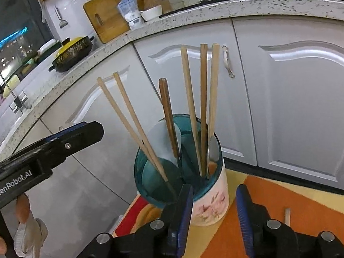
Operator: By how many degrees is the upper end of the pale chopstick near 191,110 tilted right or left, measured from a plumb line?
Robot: 16° right
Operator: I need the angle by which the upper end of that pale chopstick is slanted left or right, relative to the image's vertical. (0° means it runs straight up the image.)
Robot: 8° left
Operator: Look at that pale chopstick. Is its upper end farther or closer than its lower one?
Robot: closer
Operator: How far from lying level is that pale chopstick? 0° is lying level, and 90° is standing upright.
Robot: 67°
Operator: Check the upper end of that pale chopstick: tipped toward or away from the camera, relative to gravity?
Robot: away
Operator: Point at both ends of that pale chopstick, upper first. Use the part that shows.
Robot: 183,46 and 201,175
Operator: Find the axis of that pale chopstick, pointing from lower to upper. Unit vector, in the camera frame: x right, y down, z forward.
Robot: (-0.18, -0.93, -0.33)
